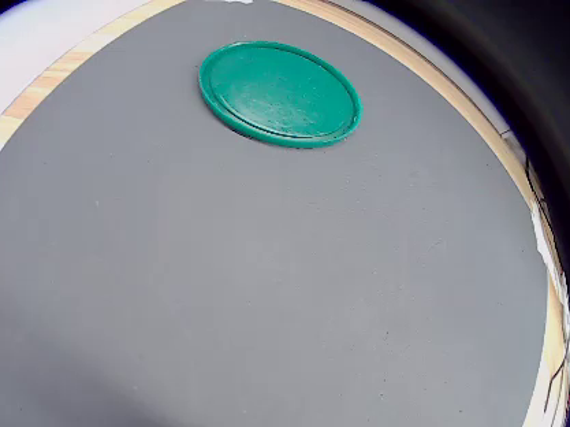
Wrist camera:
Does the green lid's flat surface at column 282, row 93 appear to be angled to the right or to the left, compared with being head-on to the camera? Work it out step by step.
Normal (right, down, forward): (0.18, -0.31, -0.94)
Result: Right.

